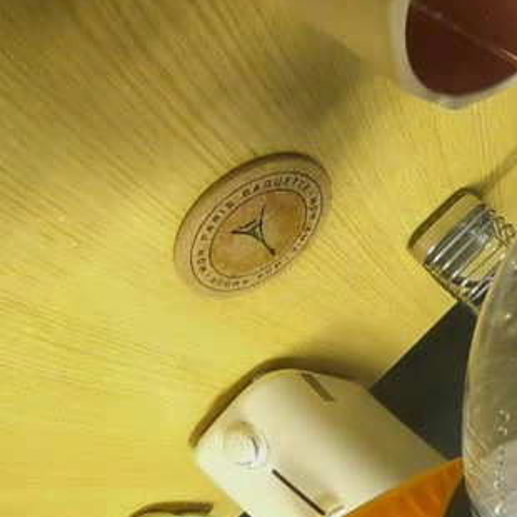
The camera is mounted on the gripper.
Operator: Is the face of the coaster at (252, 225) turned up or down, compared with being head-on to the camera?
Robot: down
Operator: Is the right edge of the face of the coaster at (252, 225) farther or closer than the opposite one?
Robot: farther
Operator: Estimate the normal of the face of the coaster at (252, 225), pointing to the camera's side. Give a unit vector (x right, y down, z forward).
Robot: (0.57, 0.58, -0.59)
